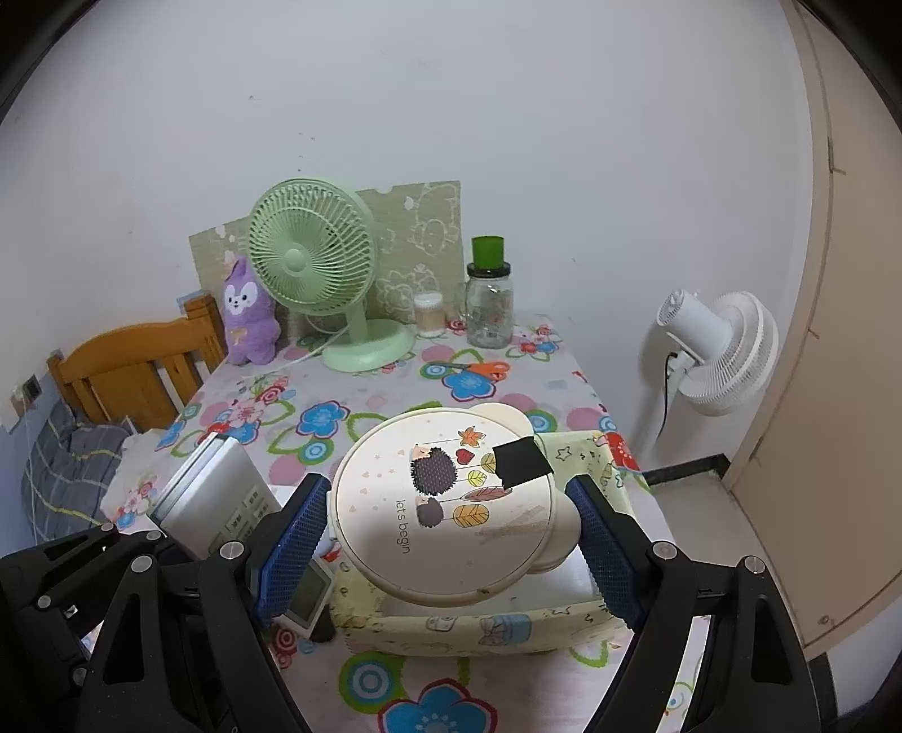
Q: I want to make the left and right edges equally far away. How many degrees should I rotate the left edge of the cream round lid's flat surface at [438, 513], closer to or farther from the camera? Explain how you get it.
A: Normal (right, down, forward): (-0.01, -0.78, -0.63)
Result: Turn it 2° closer to the camera.
